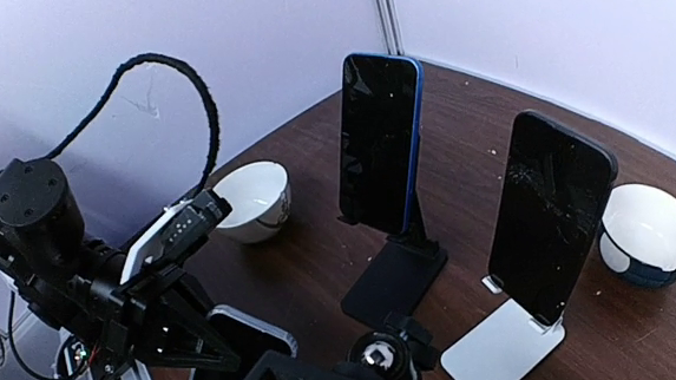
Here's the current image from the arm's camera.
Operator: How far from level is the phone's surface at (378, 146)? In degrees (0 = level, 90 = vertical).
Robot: 66°
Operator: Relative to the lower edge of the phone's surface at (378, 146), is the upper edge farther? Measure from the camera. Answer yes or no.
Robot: No
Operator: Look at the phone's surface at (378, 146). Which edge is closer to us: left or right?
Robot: The right edge
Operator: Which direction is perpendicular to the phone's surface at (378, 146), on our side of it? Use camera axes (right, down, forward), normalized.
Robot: x=-0.66, y=0.28, z=-0.70
